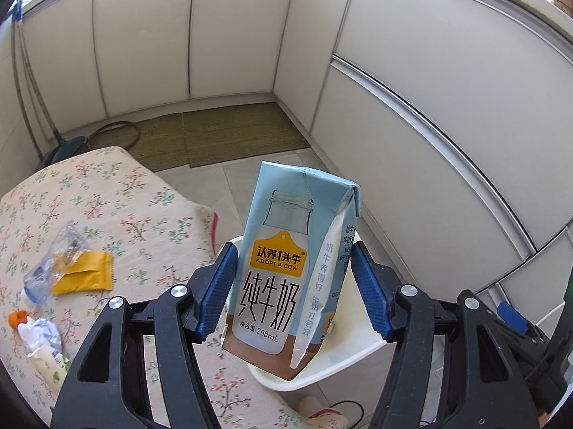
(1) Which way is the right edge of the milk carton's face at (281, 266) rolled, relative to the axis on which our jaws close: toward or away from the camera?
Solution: Toward the camera
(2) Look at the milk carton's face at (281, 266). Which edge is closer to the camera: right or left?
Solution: The right edge
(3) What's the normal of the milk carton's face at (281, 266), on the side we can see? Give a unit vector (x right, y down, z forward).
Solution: x=-0.26, y=-0.16, z=-0.95
